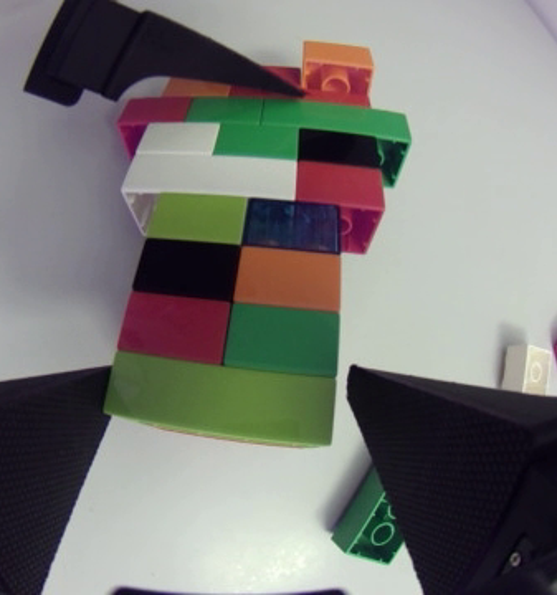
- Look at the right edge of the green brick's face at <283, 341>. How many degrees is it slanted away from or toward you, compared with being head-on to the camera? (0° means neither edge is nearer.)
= 4 degrees away
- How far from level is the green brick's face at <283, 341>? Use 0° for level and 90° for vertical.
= 19 degrees
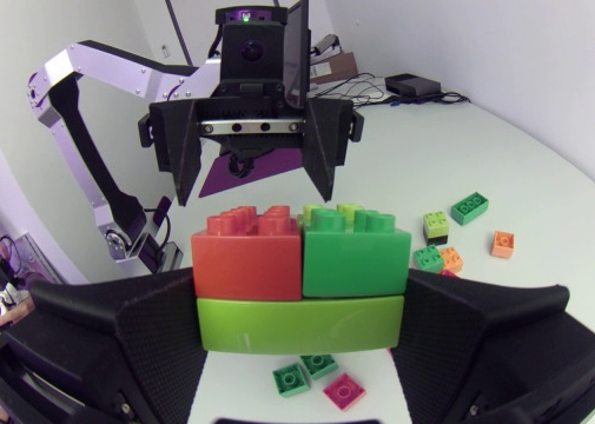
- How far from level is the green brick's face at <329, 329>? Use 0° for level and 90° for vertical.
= 63 degrees
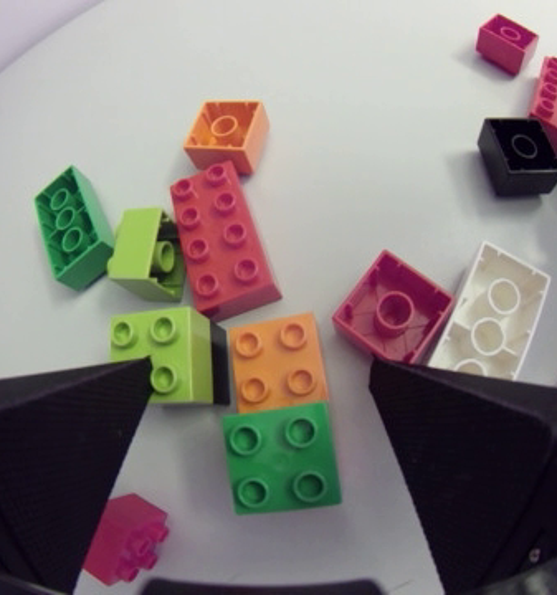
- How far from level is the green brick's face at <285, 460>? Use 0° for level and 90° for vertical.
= 1 degree
